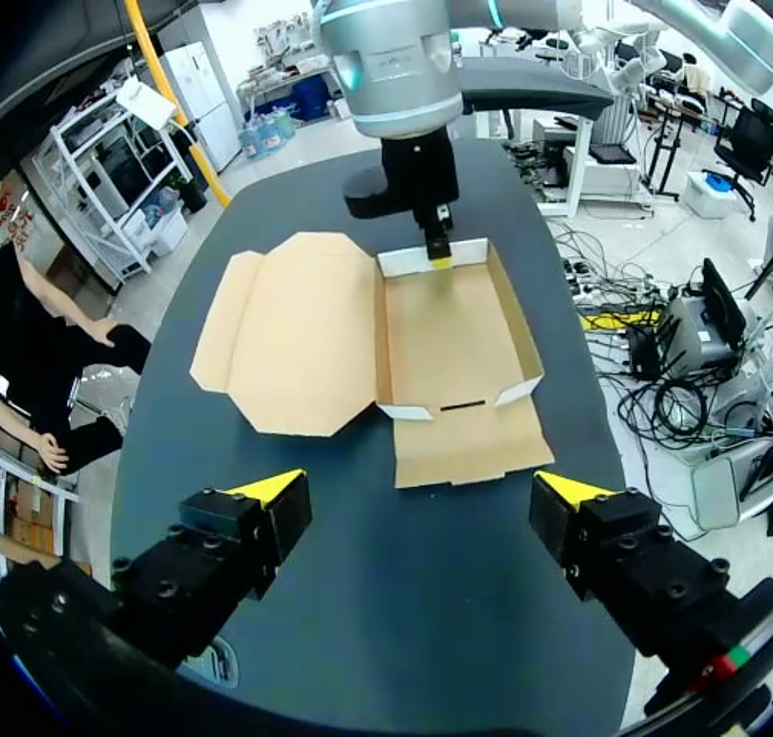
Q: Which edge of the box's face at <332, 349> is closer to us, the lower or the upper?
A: Lower
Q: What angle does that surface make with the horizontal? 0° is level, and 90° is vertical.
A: 20°
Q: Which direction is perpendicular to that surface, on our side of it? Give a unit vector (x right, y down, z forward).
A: x=0.12, y=-0.48, z=-0.87
